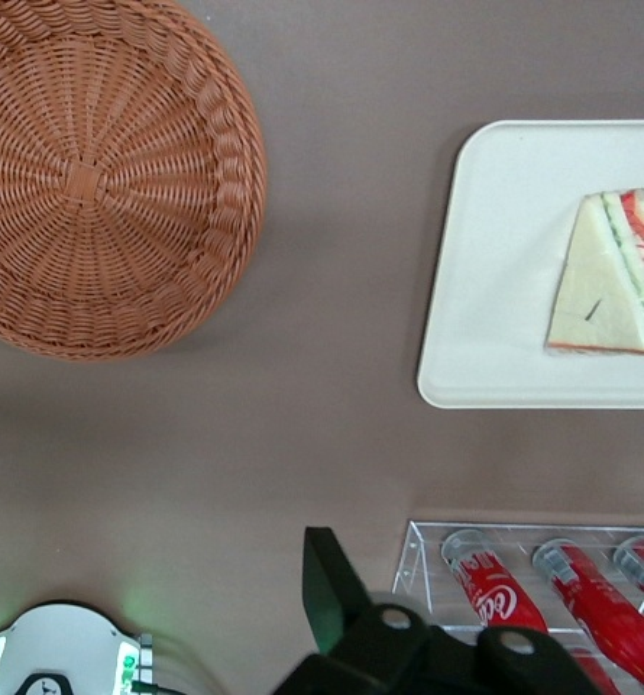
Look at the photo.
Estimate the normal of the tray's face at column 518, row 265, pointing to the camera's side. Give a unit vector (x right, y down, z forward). (0.20, 0.40, -0.89)
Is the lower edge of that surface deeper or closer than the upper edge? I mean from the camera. deeper
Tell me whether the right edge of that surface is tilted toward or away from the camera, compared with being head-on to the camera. away
